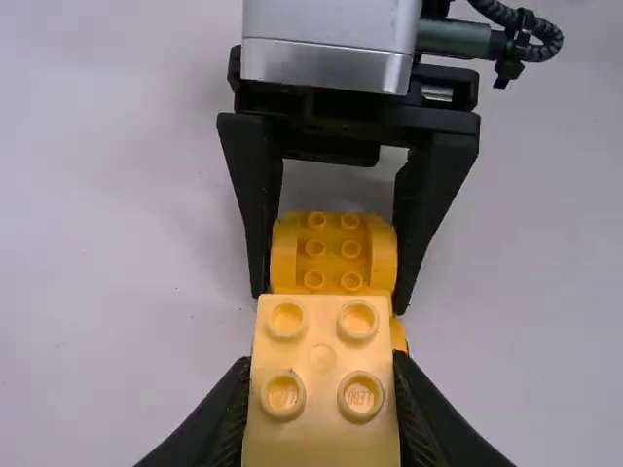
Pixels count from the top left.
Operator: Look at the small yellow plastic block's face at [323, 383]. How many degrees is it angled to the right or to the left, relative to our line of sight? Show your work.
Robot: Normal (right, down, forward): [-0.04, -0.48, -0.87]
Result: 0 deg
